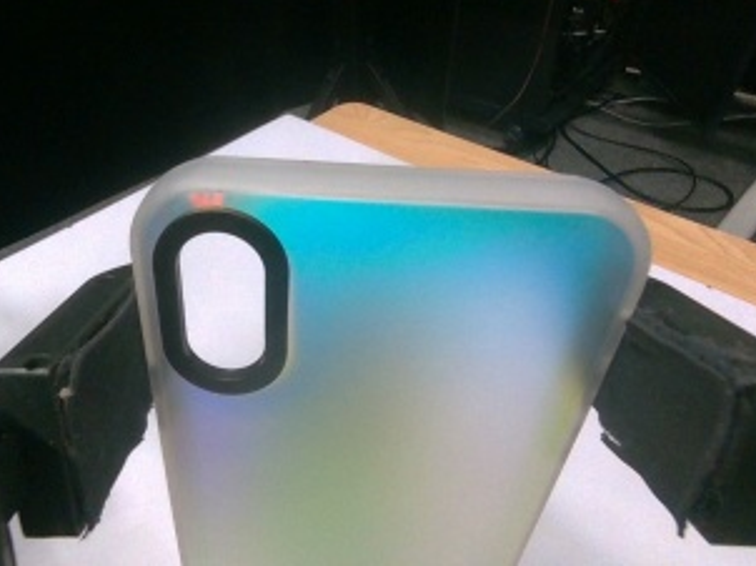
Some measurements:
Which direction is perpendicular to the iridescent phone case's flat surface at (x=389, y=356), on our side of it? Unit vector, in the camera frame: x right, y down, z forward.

[0.10, 0.49, -0.87]

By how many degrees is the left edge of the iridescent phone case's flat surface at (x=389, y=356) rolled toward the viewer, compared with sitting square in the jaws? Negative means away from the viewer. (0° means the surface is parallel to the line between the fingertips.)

-1

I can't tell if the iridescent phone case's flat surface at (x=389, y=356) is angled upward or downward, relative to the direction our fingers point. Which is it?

down

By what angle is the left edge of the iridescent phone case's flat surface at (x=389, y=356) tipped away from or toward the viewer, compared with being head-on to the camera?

8 degrees toward

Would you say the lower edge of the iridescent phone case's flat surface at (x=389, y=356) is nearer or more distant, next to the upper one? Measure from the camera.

more distant

